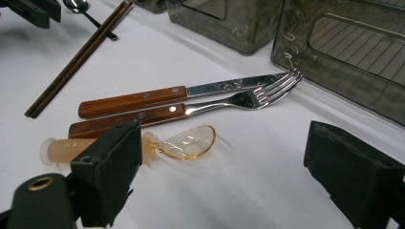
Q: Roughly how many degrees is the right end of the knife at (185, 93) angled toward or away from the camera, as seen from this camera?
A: away by 4 degrees
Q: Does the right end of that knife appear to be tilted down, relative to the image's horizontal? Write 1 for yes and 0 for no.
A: 0
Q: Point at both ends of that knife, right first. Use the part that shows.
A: (286, 76) and (78, 111)
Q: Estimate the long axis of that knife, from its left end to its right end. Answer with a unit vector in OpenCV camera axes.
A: [0.98, -0.18, 0.11]
